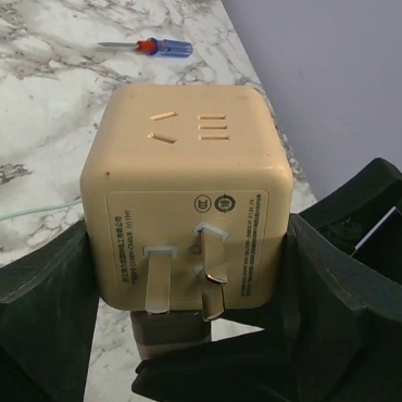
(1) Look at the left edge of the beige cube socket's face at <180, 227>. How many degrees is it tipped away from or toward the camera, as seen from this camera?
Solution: Toward the camera by 1°.
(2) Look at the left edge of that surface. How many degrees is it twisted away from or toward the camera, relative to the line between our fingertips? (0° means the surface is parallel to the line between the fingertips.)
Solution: Toward the camera by 4°.
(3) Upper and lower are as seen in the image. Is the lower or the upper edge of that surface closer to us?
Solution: The upper edge.
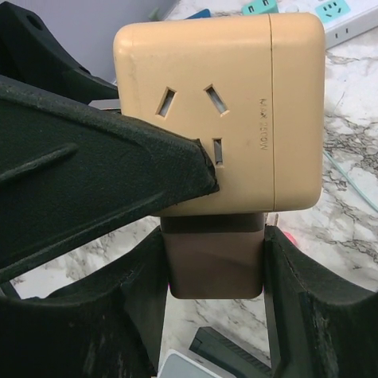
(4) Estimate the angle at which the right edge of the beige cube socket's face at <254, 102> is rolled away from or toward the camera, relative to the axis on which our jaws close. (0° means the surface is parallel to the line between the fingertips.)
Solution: Away from the camera by 1°.
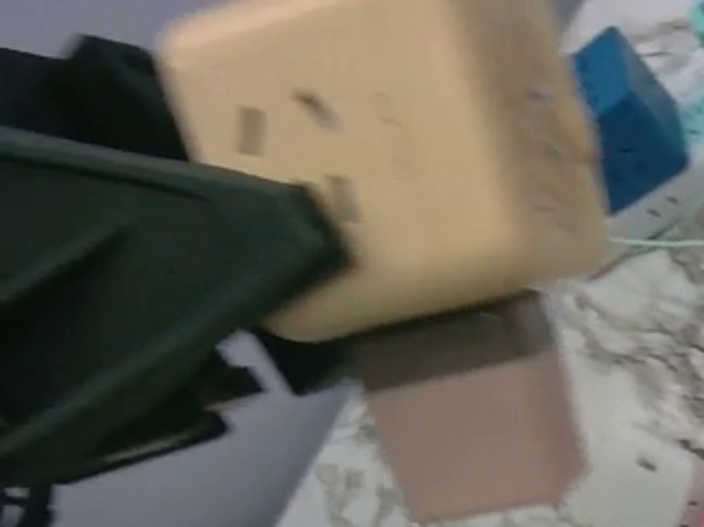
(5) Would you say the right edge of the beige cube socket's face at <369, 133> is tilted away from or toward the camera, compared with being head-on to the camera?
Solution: Toward the camera.
